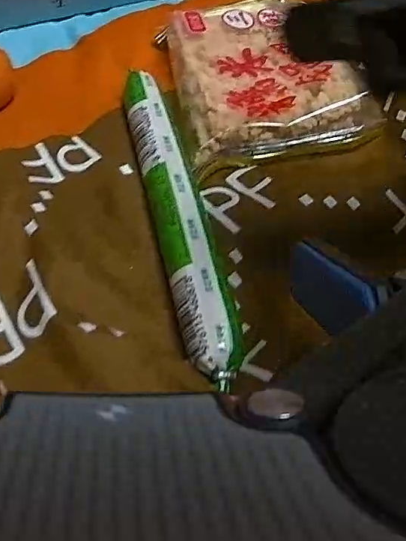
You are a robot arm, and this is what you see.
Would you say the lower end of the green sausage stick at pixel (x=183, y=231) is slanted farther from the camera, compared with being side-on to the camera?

No.

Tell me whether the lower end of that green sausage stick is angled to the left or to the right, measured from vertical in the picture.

Right.

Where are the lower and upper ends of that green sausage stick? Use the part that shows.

(x=229, y=390) and (x=134, y=72)

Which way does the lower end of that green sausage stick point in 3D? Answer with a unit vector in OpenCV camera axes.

x=0.25, y=0.82, z=-0.52

